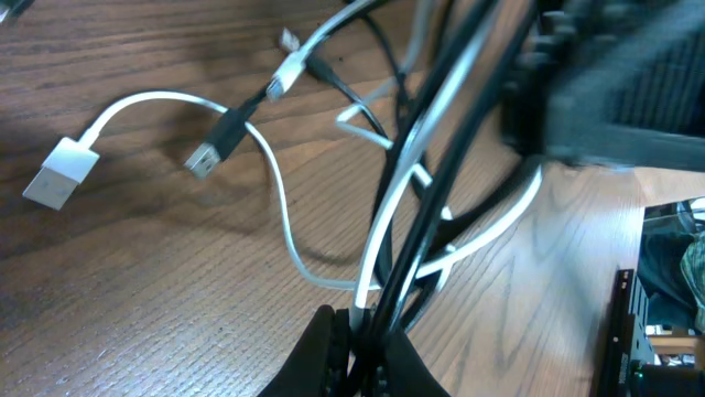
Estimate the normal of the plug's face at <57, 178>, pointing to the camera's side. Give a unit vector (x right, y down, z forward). [0.63, -0.12, -0.77]
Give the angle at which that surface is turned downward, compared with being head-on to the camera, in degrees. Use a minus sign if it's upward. -10
